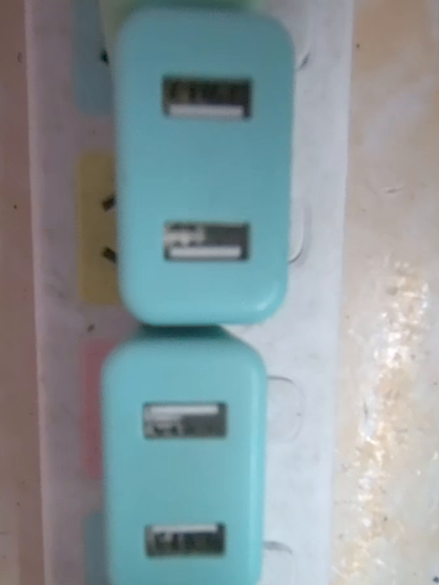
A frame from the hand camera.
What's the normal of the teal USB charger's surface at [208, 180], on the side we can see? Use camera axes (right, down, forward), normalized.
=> x=0.16, y=-0.04, z=-0.99
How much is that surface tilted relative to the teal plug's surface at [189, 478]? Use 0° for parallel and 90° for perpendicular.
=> 2°
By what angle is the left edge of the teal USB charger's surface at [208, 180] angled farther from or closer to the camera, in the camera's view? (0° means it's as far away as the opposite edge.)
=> 8° closer
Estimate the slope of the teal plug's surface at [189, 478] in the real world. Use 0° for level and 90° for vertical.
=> 3°
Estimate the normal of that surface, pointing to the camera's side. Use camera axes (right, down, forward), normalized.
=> x=0.12, y=-0.02, z=-0.99
